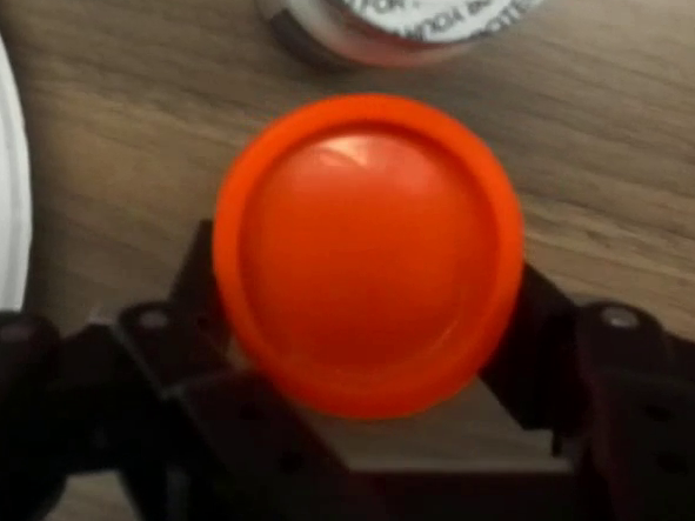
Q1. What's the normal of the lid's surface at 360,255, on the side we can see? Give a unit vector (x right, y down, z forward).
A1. (0.08, 0.10, -0.99)

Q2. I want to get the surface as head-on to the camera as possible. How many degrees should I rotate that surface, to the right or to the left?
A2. turn it left by 5 degrees

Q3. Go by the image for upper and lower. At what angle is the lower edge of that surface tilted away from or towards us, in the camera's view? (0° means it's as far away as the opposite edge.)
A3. away by 5 degrees

